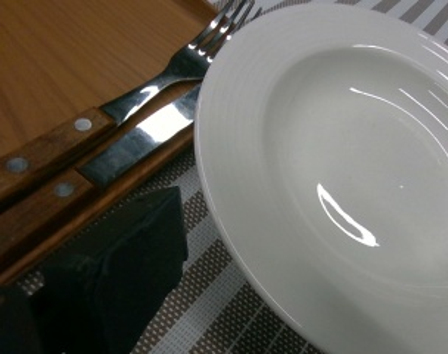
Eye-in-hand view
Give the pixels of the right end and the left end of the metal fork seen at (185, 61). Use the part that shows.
(254, 3) and (115, 121)
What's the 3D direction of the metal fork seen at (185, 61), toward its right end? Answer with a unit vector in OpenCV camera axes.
x=0.56, y=-0.73, z=0.38
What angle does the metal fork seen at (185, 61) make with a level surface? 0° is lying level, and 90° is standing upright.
4°
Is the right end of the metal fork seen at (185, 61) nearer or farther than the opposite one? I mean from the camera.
Farther
